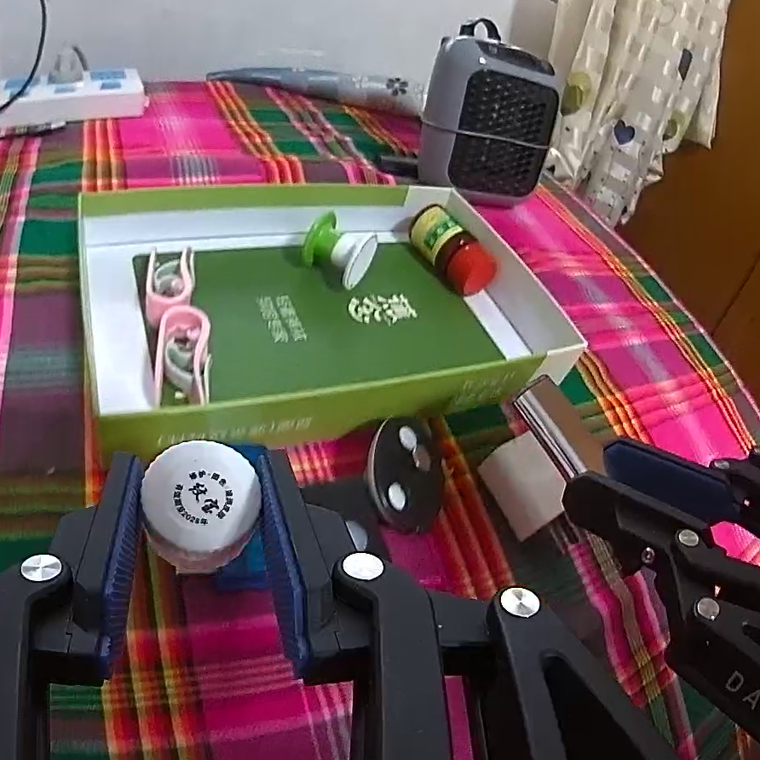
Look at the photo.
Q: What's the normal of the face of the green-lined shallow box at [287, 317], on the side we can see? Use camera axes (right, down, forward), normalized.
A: x=0.32, y=-0.64, z=-0.70
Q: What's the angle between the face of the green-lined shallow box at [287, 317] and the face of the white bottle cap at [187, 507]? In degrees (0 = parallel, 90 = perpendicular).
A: 13°
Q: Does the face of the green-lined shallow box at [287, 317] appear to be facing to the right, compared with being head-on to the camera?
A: yes
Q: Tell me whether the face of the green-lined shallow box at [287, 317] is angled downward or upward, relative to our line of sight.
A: up
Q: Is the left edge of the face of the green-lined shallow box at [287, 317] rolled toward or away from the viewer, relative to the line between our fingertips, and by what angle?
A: toward by 3°
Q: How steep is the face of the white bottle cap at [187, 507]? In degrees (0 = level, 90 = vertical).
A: 13°
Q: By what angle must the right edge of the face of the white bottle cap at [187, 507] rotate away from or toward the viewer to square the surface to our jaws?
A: 0°
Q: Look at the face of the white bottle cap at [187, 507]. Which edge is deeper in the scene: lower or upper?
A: upper
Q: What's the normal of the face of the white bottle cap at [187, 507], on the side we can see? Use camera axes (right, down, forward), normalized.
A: x=0.31, y=-0.46, z=-0.83
